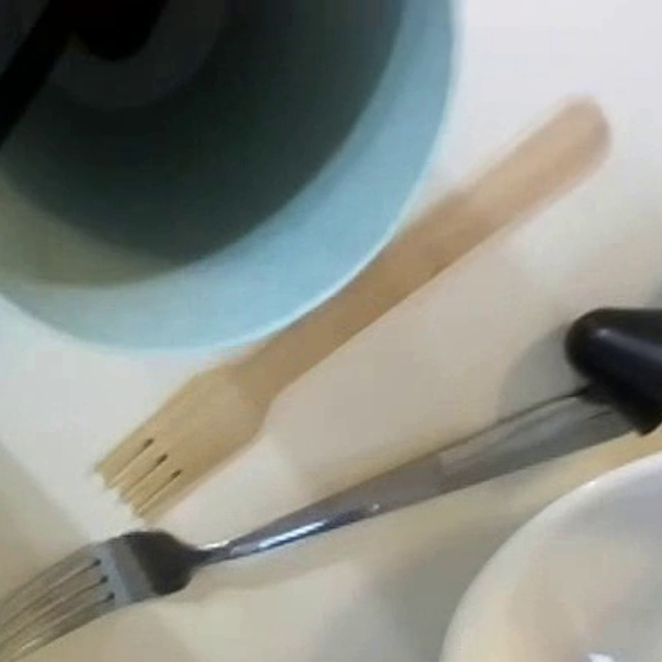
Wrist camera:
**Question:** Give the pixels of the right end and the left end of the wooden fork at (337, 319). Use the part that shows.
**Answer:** (602, 113) and (114, 493)

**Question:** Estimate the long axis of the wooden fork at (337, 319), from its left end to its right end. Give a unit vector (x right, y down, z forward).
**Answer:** x=0.79, y=-0.61, z=-0.05

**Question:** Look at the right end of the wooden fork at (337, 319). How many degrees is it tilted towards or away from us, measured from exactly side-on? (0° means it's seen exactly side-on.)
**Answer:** 3 degrees towards us

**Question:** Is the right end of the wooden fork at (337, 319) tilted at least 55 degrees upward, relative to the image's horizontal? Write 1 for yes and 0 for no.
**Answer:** 0

